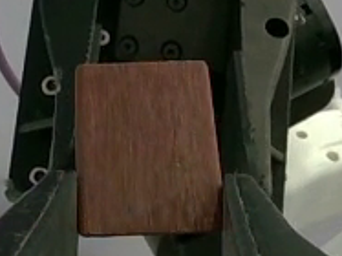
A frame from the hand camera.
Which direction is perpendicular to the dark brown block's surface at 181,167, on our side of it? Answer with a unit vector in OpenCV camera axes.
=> x=-0.03, y=-0.28, z=-0.96
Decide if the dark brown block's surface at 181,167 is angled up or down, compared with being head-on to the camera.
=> up
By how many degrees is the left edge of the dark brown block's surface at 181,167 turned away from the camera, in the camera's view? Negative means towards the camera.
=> 1
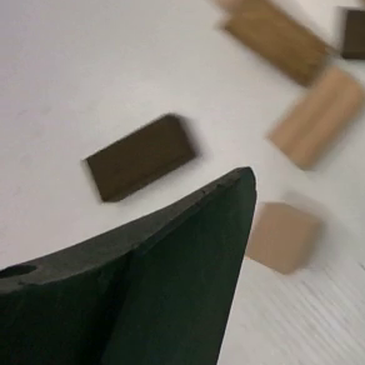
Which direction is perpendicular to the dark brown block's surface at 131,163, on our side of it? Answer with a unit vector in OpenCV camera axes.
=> x=-0.43, y=-0.04, z=-0.90
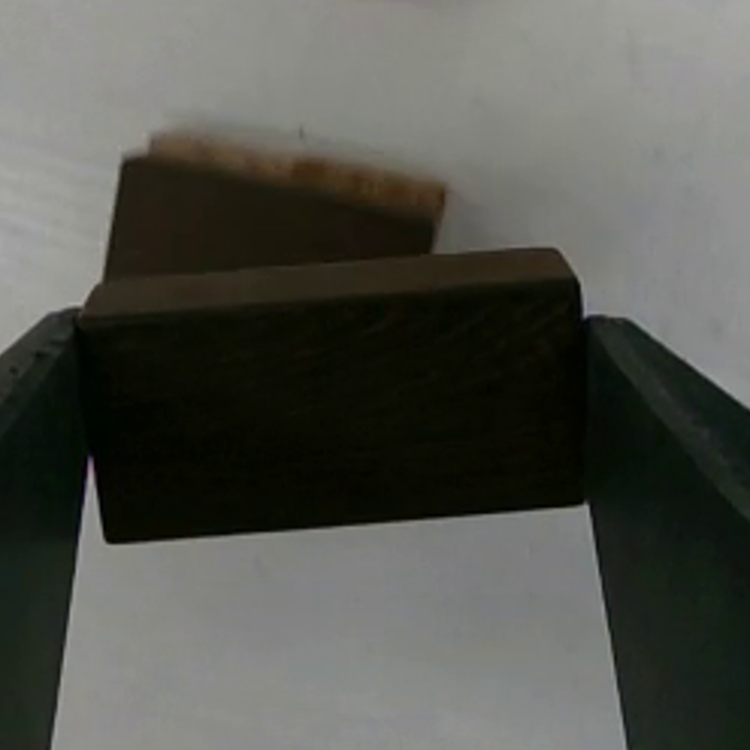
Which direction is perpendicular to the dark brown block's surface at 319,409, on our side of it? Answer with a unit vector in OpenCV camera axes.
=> x=0.02, y=0.35, z=-0.94
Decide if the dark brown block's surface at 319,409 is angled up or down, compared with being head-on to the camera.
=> down
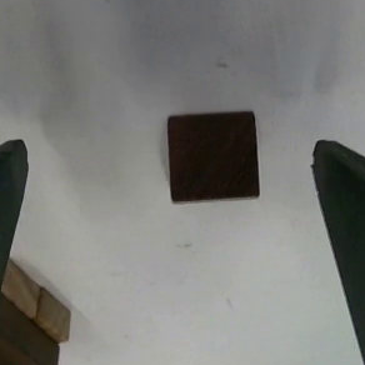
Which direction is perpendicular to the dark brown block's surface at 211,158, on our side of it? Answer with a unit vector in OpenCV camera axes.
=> x=0.06, y=0.13, z=-0.99
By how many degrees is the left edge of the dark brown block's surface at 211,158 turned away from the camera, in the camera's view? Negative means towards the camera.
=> -7
